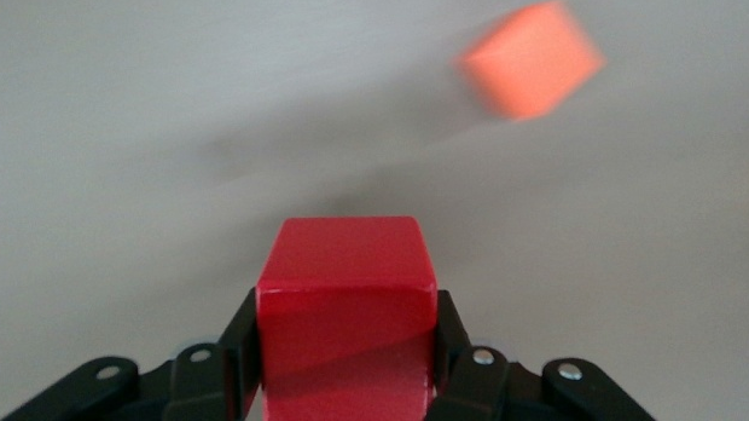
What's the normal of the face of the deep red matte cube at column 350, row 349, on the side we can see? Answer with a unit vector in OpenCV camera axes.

(0.01, 0.30, -0.95)

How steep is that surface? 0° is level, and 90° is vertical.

5°

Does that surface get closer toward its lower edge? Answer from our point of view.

no

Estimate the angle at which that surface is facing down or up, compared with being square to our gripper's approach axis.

down by 4°

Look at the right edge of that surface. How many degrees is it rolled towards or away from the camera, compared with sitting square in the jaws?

away by 1°

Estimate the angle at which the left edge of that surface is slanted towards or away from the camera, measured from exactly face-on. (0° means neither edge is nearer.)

away by 3°

